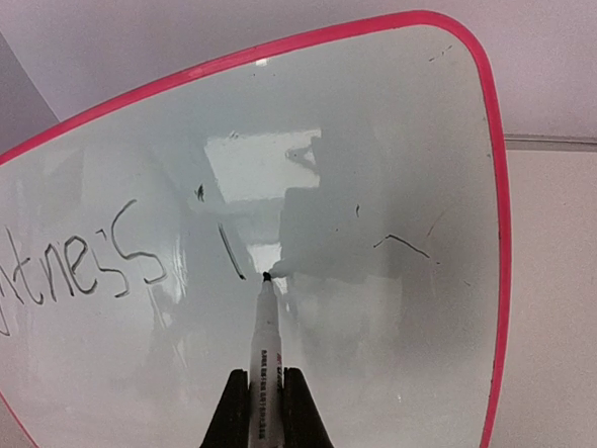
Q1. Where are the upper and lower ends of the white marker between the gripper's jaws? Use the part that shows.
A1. (268, 273) and (263, 447)

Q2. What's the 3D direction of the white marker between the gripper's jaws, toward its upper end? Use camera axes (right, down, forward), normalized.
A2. (-0.07, -0.26, 0.96)

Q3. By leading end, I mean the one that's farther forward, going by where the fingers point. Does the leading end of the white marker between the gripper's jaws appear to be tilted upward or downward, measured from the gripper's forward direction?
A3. Downward

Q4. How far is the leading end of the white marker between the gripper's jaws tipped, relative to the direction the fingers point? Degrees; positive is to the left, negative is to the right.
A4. -1

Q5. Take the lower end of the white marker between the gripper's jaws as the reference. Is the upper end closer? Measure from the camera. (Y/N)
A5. N

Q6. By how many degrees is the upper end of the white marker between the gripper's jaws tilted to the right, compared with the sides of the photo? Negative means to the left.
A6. 2

